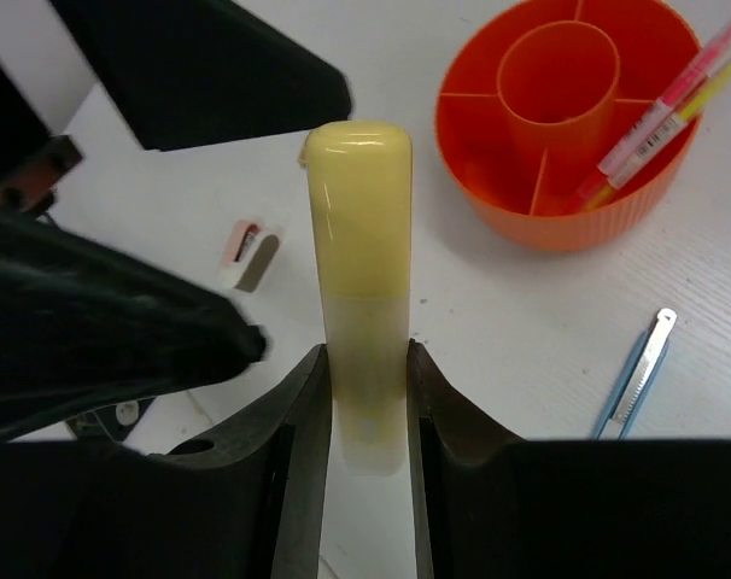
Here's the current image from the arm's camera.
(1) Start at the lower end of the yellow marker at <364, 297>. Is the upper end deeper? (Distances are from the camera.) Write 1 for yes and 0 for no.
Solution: 0
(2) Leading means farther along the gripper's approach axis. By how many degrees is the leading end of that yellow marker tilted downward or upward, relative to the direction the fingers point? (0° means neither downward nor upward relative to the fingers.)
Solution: 74 degrees upward
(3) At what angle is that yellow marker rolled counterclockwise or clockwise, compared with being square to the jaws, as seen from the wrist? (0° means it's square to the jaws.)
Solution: 0 degrees
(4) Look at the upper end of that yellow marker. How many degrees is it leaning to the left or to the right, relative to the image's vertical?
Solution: 2 degrees to the left
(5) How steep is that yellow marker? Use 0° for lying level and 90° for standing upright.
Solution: 42 degrees
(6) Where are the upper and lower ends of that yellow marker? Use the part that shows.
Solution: <357, 120> and <372, 474>
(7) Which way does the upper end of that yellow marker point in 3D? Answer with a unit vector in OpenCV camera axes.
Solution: (-0.03, -0.83, -0.55)
